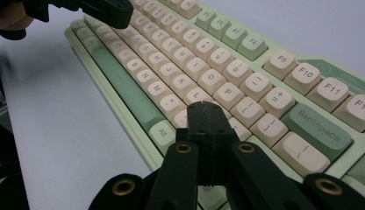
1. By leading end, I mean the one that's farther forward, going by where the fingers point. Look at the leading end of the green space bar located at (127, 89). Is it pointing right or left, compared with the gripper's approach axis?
Left
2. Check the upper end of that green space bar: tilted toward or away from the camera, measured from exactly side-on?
Away
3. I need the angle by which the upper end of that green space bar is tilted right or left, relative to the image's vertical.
37 degrees left
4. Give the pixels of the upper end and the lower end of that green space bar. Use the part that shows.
(96, 47) and (155, 126)
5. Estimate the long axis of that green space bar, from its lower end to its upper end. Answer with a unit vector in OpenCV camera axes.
x=-0.59, y=-0.63, z=0.50
